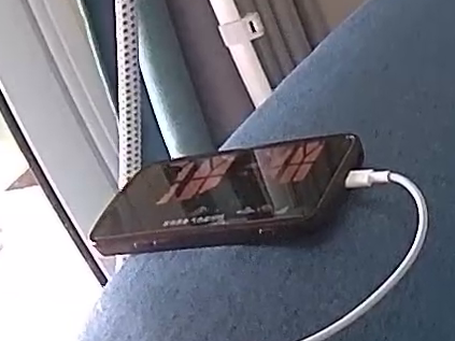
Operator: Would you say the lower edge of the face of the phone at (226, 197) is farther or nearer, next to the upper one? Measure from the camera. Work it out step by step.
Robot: Normal (right, down, forward): [-0.40, -0.80, -0.44]
Result: nearer
